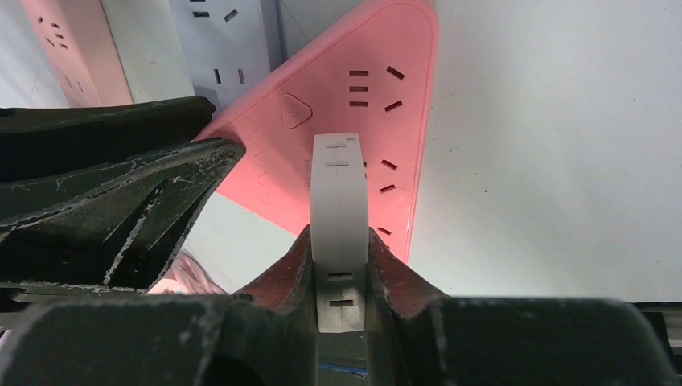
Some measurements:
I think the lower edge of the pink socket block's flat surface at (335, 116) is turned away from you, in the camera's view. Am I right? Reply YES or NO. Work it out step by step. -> Normal (right, down, forward): x=-0.14, y=0.64, z=-0.76
Result: YES
